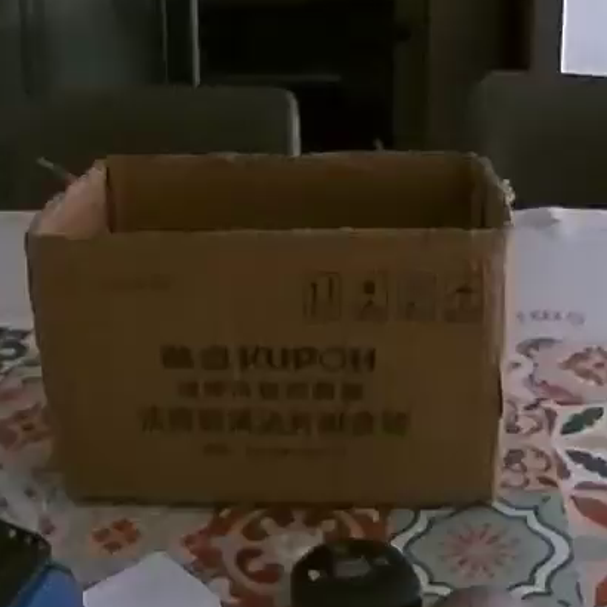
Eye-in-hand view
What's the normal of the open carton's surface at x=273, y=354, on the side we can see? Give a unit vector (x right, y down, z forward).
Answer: x=-0.09, y=0.42, z=-0.91
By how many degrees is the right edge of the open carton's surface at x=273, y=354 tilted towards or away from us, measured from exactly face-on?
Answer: 8° towards
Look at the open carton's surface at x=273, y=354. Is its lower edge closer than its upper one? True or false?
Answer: false
